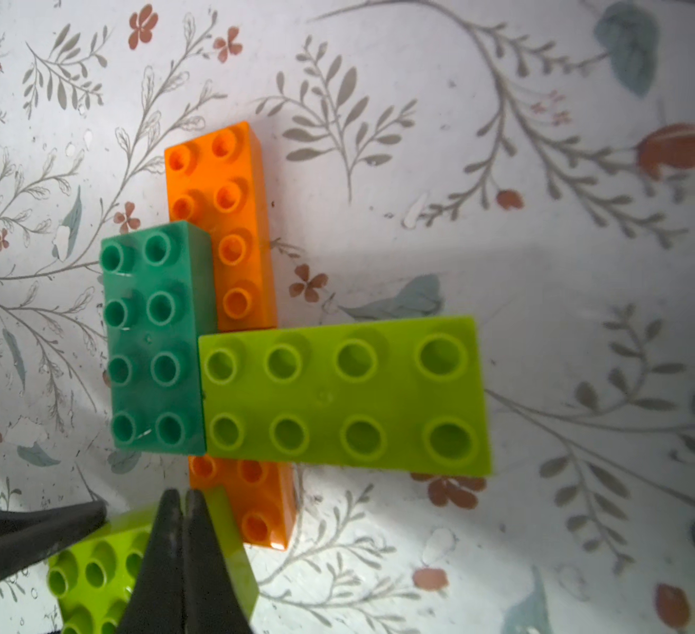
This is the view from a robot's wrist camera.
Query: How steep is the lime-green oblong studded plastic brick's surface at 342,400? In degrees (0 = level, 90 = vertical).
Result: 2°
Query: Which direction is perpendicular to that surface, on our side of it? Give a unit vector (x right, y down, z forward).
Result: x=-0.03, y=0.04, z=-1.00
